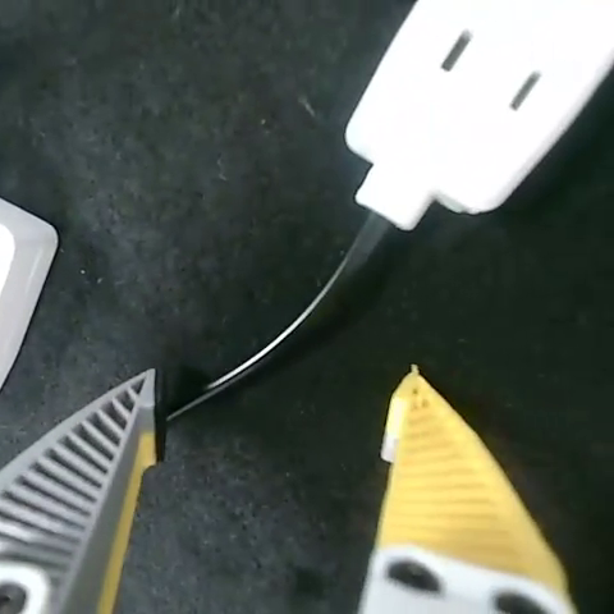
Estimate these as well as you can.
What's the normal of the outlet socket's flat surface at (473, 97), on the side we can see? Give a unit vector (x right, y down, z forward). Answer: [-0.16, 0.19, -0.97]
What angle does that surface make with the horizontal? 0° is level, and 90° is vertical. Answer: 6 degrees
